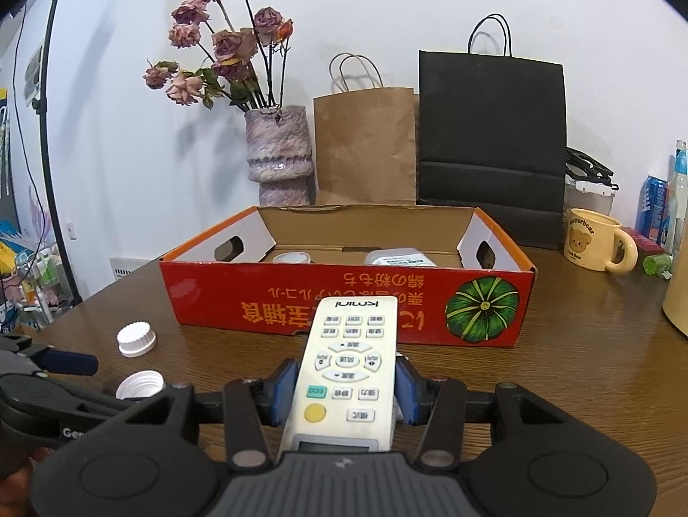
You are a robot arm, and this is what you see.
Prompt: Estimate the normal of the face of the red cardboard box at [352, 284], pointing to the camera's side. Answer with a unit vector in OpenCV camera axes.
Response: [-0.18, 0.40, -0.90]

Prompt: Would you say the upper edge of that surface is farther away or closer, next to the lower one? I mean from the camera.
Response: closer

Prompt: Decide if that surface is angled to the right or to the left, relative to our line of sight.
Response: left

